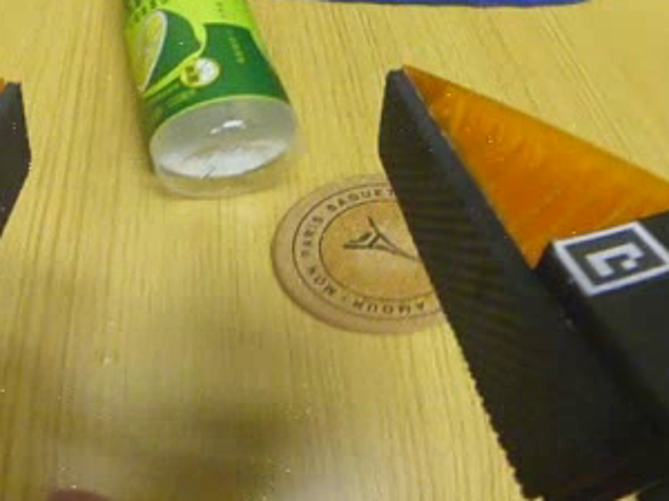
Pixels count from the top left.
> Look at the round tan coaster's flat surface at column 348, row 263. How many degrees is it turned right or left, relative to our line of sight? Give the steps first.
Normal (right, down, forward): [0.17, -0.44, -0.88]
Result: 12 degrees right
